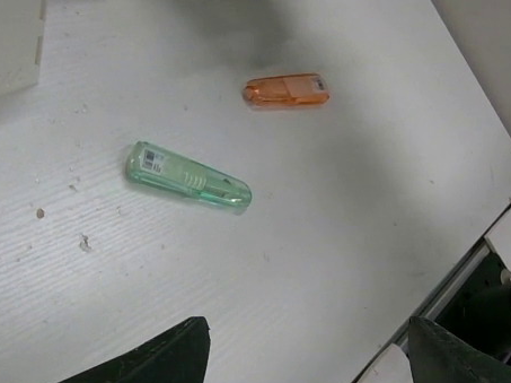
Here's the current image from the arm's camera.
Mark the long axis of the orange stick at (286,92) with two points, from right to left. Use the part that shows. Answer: (328,90) and (242,94)
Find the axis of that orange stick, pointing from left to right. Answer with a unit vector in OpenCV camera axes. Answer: x=0.86, y=-0.17, z=0.49
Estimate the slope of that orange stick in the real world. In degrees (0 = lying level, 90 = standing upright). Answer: 5 deg
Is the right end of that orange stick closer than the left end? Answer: No
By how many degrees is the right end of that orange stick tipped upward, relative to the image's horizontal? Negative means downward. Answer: 3
